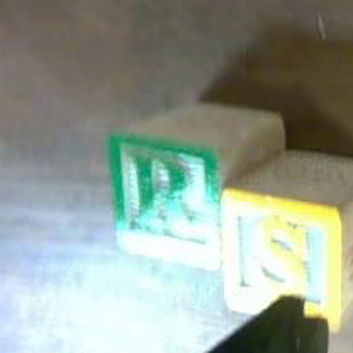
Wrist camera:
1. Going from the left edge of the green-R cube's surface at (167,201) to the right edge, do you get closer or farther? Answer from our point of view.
closer
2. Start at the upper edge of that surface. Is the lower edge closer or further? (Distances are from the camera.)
further
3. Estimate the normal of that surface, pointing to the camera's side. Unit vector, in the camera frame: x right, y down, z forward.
(-0.60, 0.36, -0.72)
